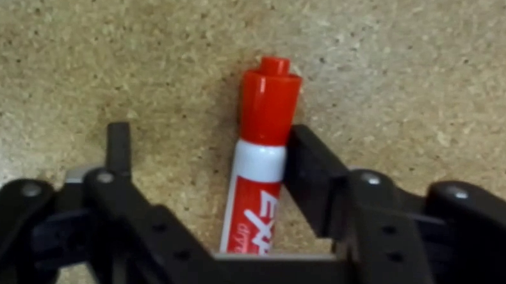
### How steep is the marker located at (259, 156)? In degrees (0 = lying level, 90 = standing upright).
3°

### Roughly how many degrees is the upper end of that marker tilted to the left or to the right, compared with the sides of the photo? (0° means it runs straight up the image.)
11° to the right

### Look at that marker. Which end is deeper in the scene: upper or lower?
The lower end

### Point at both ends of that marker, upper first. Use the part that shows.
(278, 57) and (240, 257)

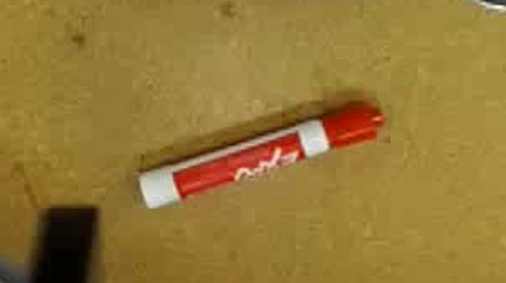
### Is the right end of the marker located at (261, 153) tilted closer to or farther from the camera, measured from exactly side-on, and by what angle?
4° closer to the camera

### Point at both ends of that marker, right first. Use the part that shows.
(382, 113) and (141, 193)

